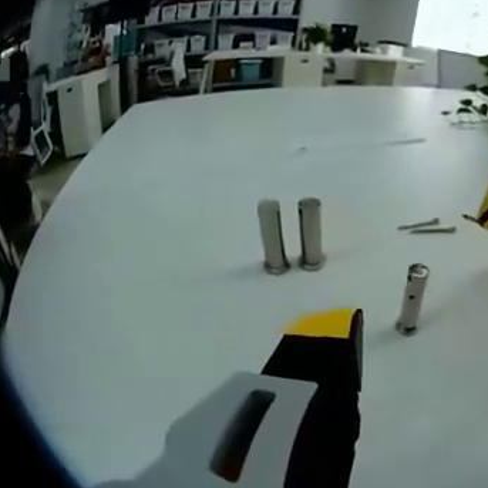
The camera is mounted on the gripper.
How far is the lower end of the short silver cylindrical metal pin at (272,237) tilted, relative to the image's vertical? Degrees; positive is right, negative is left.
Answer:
8
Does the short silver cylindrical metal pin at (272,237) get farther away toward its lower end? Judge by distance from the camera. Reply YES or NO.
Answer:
YES
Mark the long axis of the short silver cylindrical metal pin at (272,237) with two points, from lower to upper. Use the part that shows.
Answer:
(278,274) and (267,199)
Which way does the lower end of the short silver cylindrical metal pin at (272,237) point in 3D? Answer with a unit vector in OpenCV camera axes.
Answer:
x=0.16, y=0.79, z=0.59
